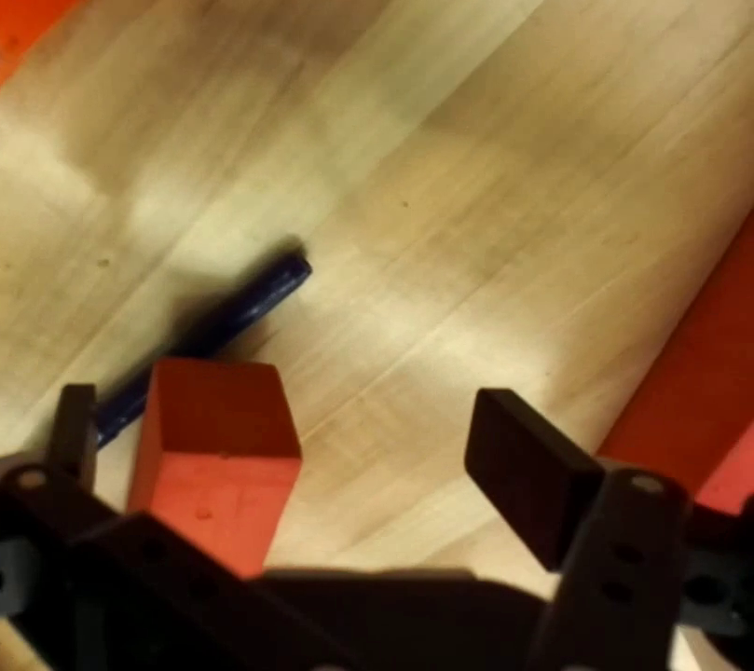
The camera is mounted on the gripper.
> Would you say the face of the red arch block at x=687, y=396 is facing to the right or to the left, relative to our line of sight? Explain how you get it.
Normal (right, down, forward): [-0.94, -0.09, -0.33]
Result: Left.
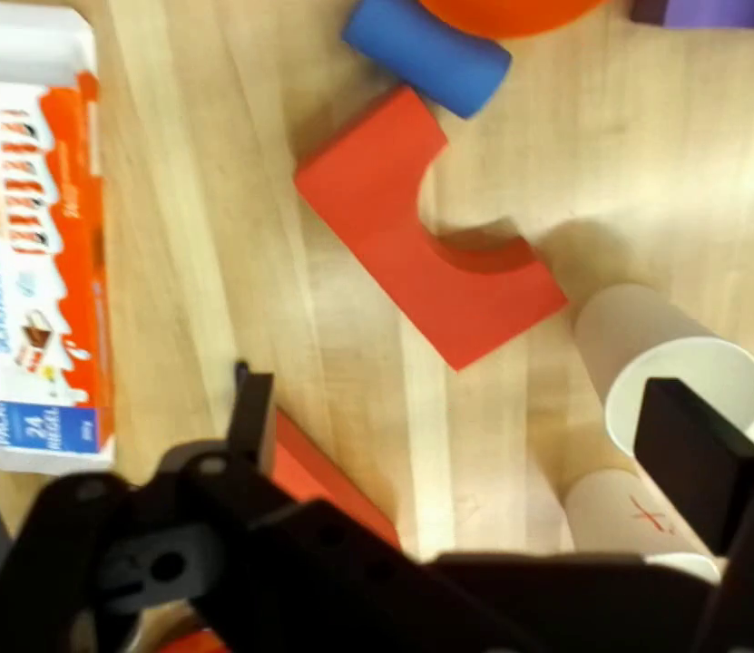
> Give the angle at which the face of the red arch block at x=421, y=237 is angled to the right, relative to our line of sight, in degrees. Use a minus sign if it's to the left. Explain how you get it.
Normal (right, down, forward): [0.07, 0.45, -0.89]
Result: 8
